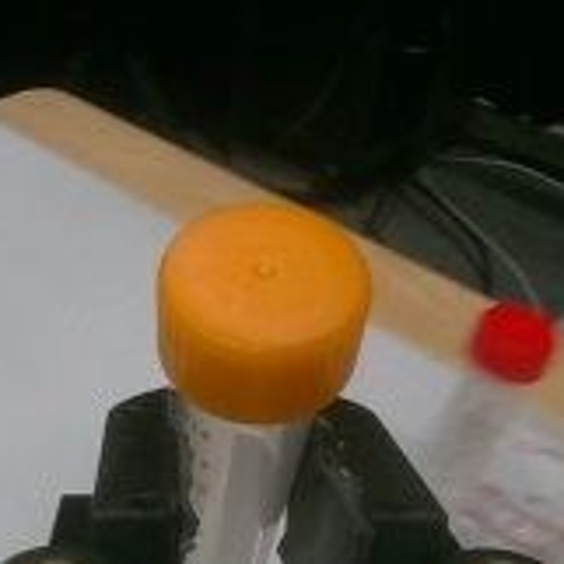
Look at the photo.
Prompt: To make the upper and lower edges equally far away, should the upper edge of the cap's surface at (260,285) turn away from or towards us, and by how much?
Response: Turn it towards us by 38°

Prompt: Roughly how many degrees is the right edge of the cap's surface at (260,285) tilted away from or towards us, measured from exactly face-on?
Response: Away by 4°

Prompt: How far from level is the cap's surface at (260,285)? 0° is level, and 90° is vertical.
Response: 16°

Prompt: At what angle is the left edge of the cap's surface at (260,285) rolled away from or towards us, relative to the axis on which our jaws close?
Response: Away by 3°

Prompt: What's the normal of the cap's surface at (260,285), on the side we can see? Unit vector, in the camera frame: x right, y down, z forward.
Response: (0.08, -0.62, -0.78)

